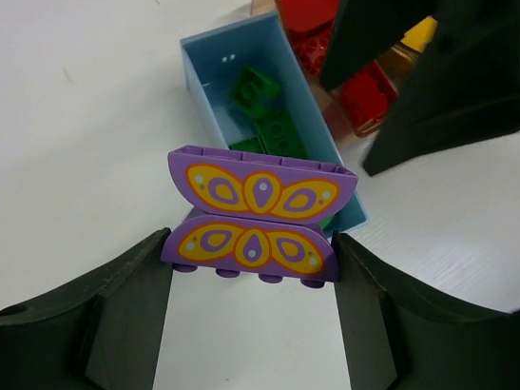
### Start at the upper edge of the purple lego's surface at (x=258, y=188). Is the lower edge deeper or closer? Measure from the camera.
deeper

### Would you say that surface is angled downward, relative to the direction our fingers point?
no

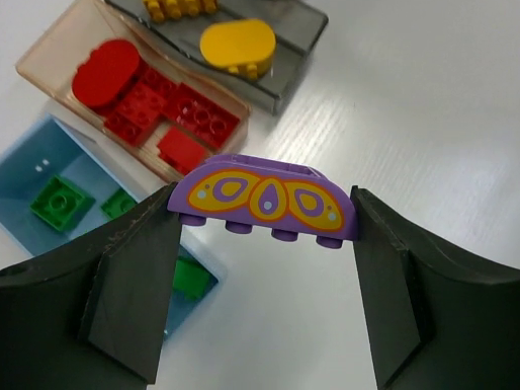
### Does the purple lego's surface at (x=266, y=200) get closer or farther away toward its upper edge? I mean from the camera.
closer

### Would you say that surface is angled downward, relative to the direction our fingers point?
no

